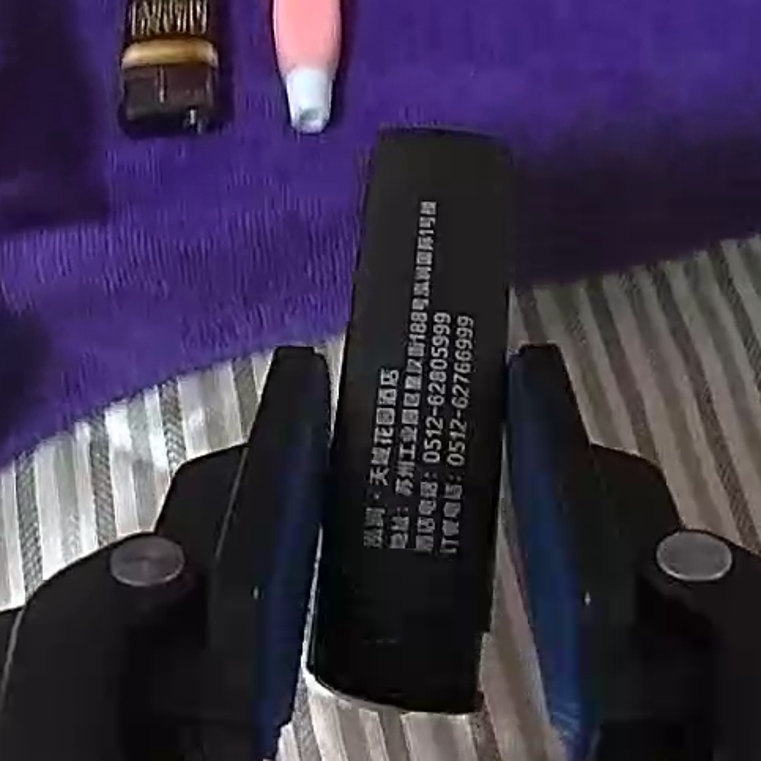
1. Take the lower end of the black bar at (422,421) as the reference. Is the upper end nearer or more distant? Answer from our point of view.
More distant
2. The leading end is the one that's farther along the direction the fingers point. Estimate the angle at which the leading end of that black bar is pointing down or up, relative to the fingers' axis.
Up by 43°
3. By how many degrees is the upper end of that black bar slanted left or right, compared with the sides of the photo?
Right by 4°
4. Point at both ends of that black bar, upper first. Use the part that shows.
(444,128) and (398,712)
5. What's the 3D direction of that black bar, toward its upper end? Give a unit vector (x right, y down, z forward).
x=0.09, y=-0.96, z=0.28
